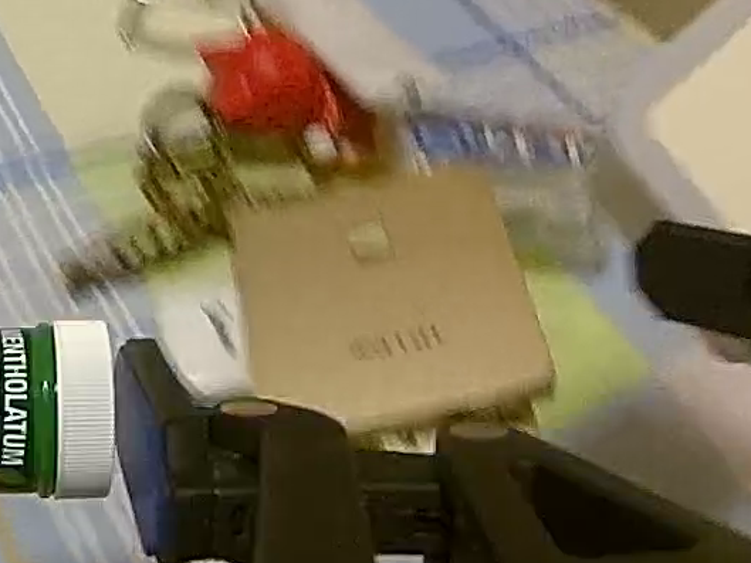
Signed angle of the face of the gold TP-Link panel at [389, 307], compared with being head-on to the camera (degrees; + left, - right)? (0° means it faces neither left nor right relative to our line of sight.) -1
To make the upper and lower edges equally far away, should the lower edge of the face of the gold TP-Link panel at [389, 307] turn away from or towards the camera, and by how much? Turn it 34° away from the camera.
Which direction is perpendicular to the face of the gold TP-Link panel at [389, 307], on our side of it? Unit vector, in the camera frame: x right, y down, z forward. x=0.00, y=-0.58, z=-0.81
